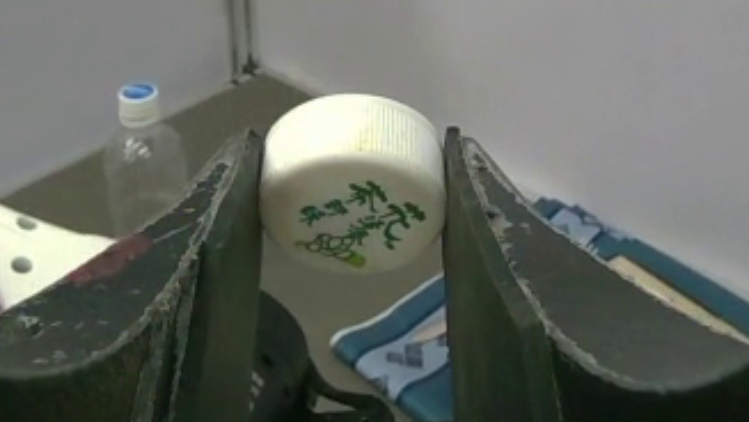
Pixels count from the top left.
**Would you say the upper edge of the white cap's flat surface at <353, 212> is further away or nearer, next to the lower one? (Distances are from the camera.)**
Nearer.

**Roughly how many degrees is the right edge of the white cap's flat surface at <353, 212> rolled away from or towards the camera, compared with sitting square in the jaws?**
0°.

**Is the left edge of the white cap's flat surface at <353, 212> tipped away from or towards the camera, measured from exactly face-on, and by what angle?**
2° away.

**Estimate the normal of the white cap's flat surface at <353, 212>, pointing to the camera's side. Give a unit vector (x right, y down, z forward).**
x=0.00, y=0.74, z=-0.67

